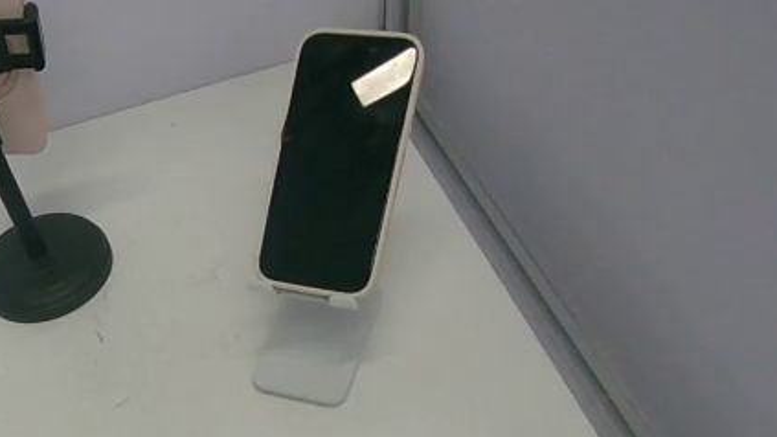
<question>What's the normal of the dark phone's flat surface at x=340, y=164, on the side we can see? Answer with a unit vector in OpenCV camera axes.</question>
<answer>x=-0.10, y=-0.19, z=-0.98</answer>
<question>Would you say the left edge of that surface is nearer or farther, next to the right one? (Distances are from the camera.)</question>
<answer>farther</answer>
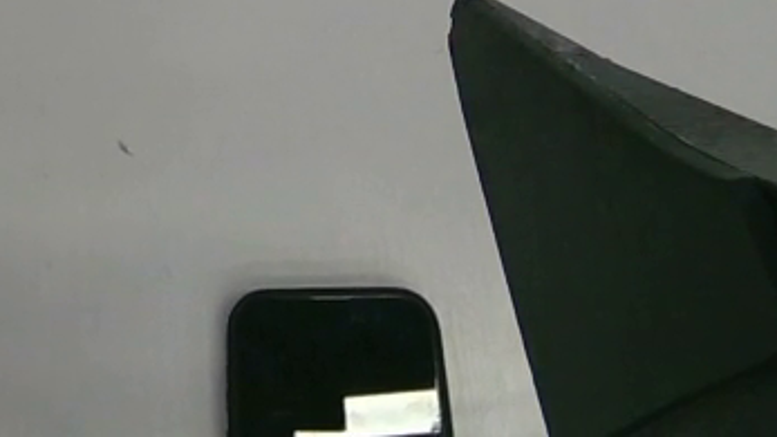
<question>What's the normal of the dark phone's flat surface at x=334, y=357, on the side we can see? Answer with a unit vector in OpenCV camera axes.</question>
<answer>x=0.18, y=-0.15, z=-0.97</answer>
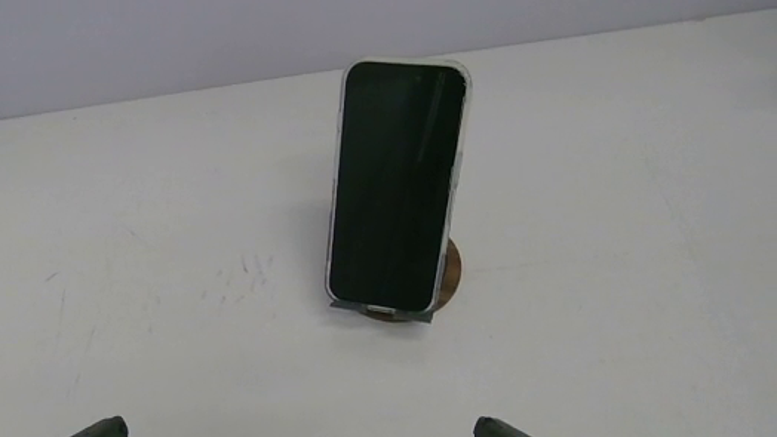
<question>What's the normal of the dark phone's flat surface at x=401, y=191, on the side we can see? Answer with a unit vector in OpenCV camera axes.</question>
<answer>x=-0.18, y=0.15, z=-0.97</answer>
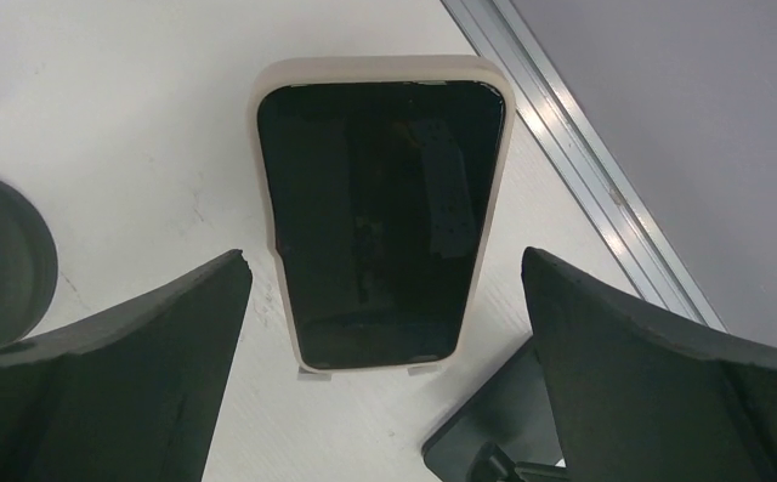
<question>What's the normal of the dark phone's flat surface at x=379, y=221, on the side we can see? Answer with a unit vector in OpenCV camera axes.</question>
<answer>x=0.10, y=0.73, z=-0.68</answer>
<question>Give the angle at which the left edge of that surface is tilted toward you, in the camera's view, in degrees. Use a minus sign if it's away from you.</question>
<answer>7</answer>
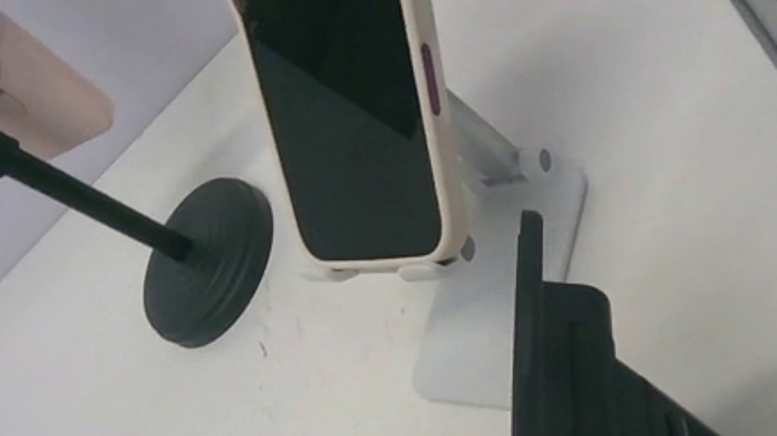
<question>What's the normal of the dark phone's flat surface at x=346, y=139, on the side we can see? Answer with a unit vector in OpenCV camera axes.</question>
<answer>x=-0.67, y=0.18, z=-0.72</answer>
